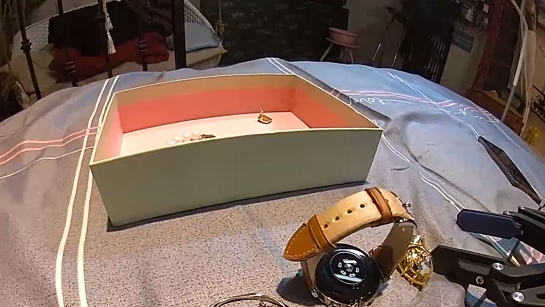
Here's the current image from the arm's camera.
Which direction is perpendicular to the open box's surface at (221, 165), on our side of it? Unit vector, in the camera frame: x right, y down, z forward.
[0.38, 0.47, -0.80]
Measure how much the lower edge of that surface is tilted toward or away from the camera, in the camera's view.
31 deg away from the camera
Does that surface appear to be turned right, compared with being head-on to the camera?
yes
